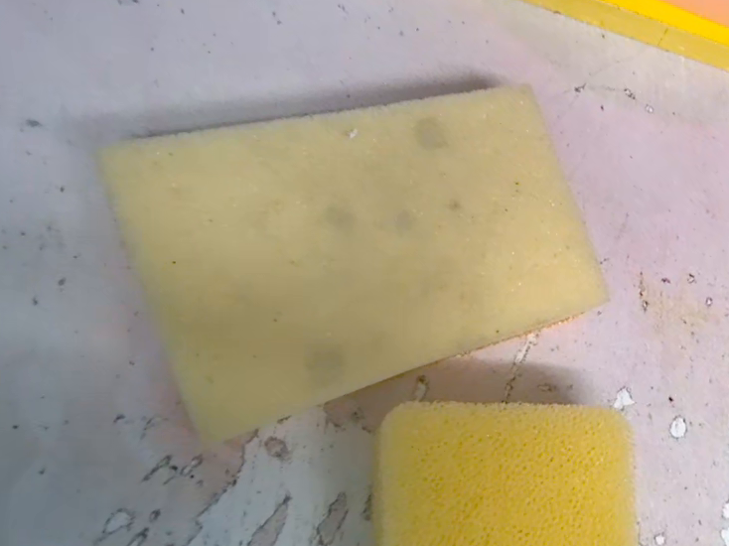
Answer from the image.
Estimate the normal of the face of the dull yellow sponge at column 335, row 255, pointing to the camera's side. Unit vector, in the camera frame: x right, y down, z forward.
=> [0.11, -0.29, -0.95]
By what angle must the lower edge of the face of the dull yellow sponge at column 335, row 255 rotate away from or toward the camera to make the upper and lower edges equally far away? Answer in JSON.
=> {"turn": "away", "degrees": 18}
